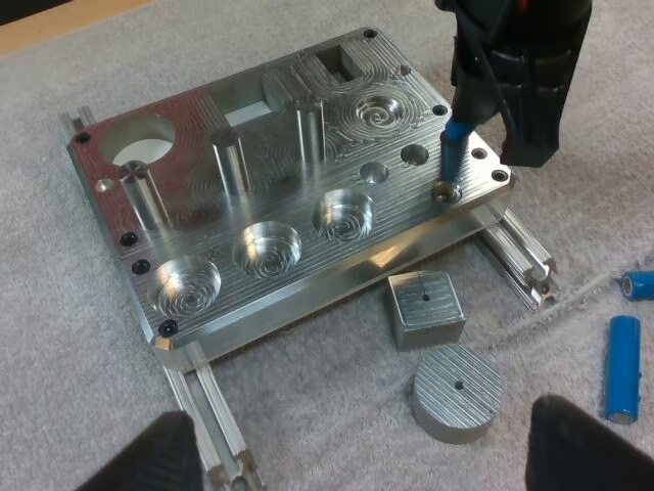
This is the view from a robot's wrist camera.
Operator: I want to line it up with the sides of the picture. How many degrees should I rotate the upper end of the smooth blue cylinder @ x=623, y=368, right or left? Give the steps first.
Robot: Ends: upper x=624, y=315; lower x=621, y=423
Result: Turn it 1 degree left
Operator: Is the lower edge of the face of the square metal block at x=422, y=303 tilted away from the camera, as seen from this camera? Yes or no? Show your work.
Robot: Normal (right, down, forward): [-0.04, -0.56, -0.83]
Result: No
